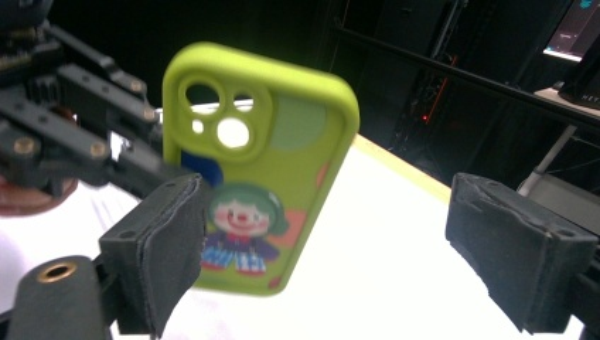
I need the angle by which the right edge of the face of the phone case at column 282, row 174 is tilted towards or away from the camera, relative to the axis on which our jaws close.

3° towards the camera

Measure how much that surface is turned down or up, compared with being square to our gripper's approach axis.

16° down

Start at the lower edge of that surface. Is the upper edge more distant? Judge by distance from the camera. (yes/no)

no

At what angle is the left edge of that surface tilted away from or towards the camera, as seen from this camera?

7° away from the camera

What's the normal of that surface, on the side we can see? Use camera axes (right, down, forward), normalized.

(-0.05, 0.55, -0.83)

